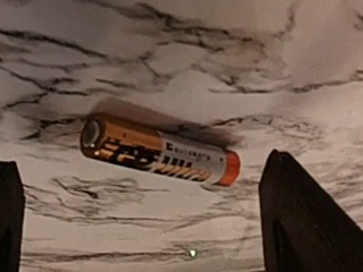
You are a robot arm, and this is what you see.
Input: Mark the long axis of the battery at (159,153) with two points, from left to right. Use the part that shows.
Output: (81,132) and (239,170)
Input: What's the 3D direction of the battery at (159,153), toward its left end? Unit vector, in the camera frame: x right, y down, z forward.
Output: x=-0.75, y=-0.21, z=-0.63
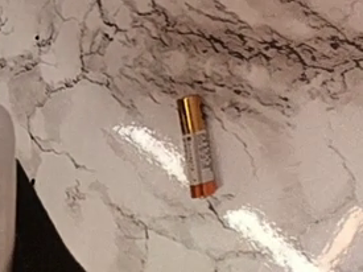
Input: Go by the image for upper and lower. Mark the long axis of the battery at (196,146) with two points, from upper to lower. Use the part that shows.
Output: (187,96) and (203,197)
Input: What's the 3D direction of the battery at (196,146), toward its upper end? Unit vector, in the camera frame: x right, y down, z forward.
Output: x=-0.20, y=-0.98, z=0.04
